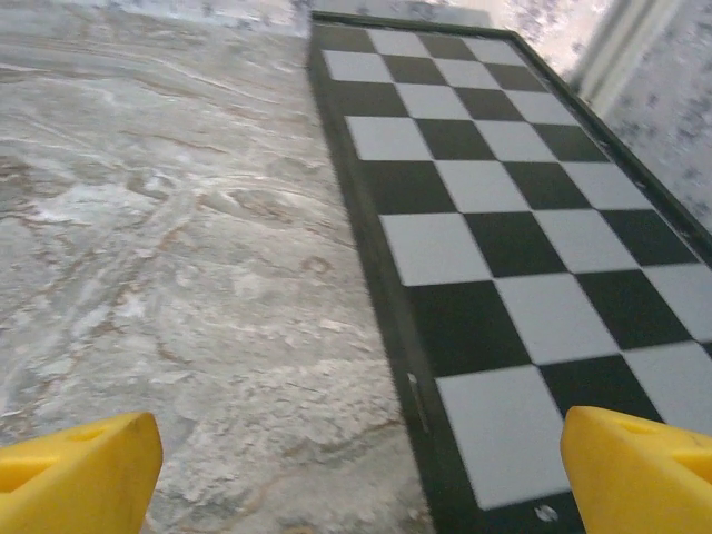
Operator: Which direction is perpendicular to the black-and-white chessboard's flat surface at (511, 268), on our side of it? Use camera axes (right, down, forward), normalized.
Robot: x=0.15, y=-0.62, z=-0.77
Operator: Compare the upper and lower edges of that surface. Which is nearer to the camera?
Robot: lower
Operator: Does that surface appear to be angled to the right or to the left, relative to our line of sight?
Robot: right
